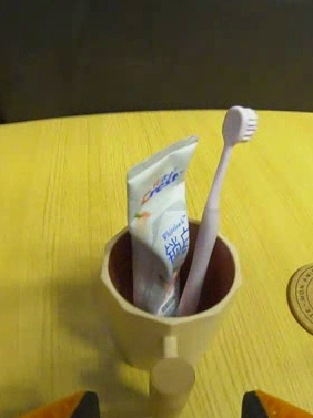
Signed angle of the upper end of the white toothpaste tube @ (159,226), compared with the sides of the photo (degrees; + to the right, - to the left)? 1
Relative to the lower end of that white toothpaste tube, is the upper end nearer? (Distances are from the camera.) Yes
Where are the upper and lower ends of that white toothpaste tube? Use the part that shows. (161,135) and (158,316)
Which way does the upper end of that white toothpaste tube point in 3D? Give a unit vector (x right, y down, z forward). x=0.01, y=-0.94, z=-0.34
